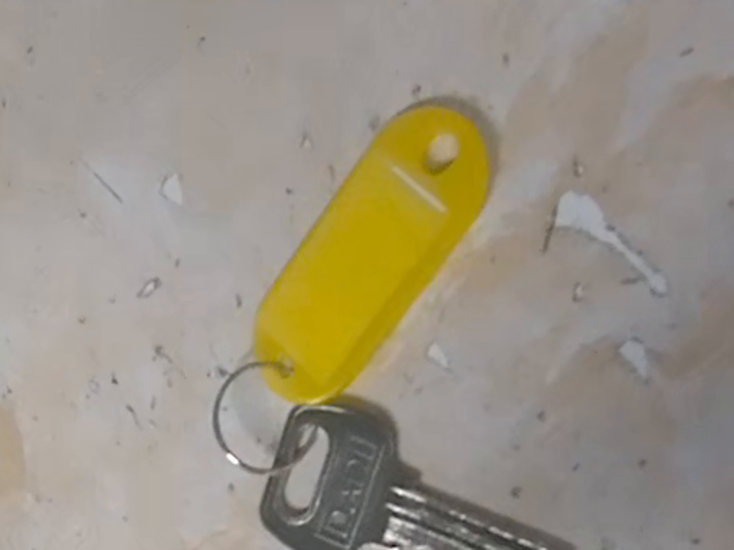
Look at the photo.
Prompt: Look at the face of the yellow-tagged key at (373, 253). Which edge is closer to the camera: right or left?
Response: right

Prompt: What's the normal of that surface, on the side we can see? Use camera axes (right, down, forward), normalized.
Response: x=-0.30, y=-0.25, z=-0.92

